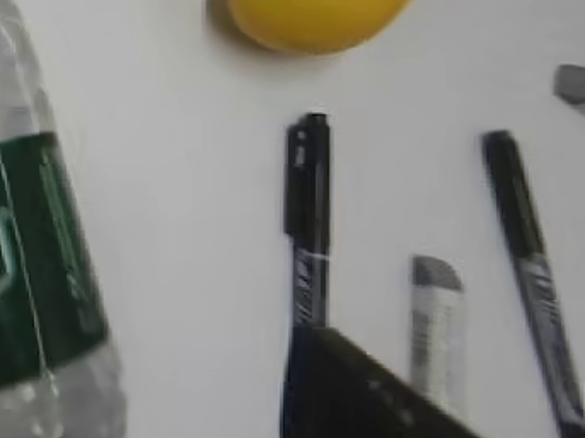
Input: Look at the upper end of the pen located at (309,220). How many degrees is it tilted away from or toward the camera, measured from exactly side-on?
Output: Away by 2 degrees
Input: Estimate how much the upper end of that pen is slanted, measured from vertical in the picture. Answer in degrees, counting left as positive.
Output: 1
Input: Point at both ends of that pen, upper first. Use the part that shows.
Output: (308,113) and (311,329)
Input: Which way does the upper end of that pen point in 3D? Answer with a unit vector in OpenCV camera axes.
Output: [0.00, -1.00, 0.04]
